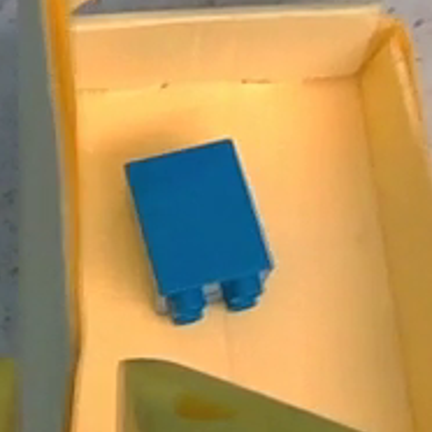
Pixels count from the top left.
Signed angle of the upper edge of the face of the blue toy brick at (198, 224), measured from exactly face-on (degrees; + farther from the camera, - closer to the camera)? 16
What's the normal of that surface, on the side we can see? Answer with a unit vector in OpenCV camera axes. [0.07, -0.28, -0.96]
